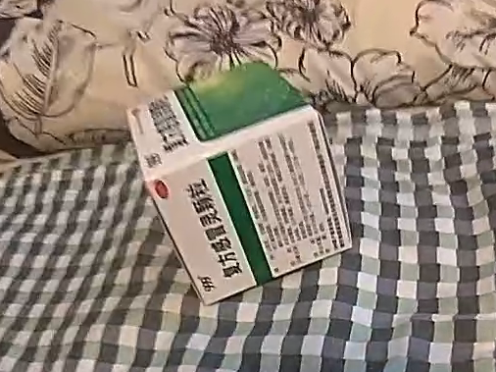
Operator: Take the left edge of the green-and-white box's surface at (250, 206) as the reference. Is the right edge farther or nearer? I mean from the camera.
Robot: Farther.
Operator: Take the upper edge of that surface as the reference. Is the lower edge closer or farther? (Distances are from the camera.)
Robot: Farther.
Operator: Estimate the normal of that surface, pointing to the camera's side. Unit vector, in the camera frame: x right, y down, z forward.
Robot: [0.34, 0.40, -0.85]
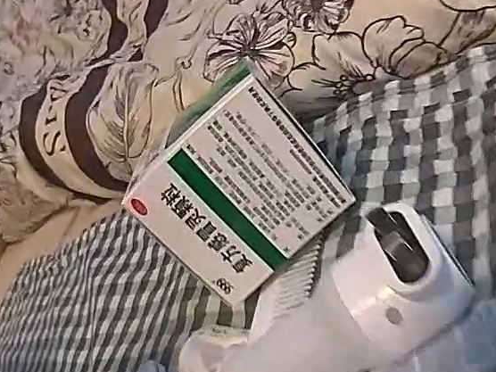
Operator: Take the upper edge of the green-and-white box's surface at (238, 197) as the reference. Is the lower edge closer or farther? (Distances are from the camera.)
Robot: Farther.
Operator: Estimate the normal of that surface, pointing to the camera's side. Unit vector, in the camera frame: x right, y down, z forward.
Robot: [0.08, 0.33, -0.94]
